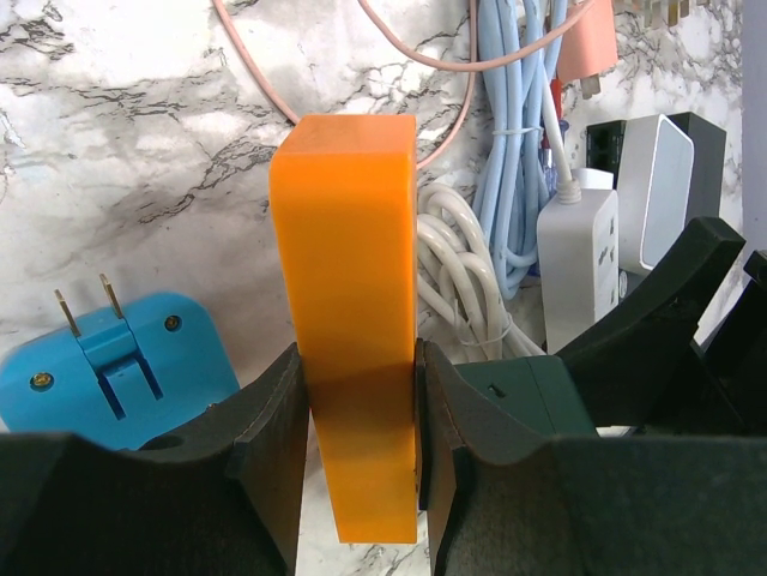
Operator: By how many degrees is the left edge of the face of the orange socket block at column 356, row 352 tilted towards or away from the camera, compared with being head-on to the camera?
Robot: away by 4 degrees
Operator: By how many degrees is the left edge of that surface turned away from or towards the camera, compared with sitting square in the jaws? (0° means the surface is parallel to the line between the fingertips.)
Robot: 0 degrees
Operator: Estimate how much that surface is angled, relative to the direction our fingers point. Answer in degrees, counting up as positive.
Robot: 14
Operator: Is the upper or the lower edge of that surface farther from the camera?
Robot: lower
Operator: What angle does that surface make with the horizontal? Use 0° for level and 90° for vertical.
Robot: 47 degrees
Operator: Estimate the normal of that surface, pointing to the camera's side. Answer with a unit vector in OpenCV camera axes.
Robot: (-0.01, 0.58, -0.81)
